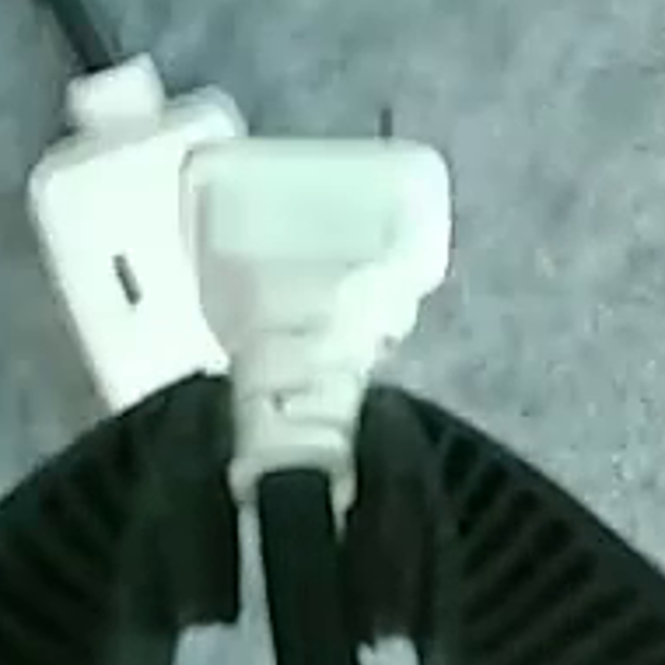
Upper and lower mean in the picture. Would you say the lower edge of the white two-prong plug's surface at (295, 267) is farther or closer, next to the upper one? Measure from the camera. Closer.
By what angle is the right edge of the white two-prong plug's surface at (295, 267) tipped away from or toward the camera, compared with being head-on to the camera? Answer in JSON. {"direction": "toward", "degrees": 8}
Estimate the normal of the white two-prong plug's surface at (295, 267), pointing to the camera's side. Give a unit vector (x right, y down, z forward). x=-0.10, y=-0.48, z=-0.87
